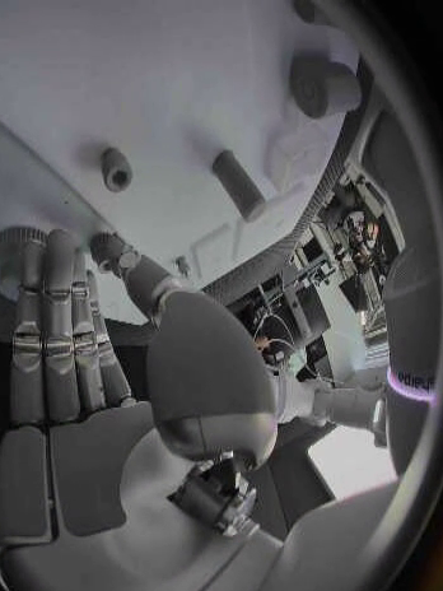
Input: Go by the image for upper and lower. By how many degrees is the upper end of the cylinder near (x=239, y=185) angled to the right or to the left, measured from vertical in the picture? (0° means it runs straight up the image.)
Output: left by 35 degrees
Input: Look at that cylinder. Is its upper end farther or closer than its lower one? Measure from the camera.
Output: farther
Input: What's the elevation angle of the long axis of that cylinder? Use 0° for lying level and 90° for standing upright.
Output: 88 degrees
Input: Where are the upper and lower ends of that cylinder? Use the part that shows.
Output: (x=217, y=157) and (x=258, y=215)
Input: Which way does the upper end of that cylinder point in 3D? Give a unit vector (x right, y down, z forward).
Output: x=-0.46, y=-0.88, z=0.13
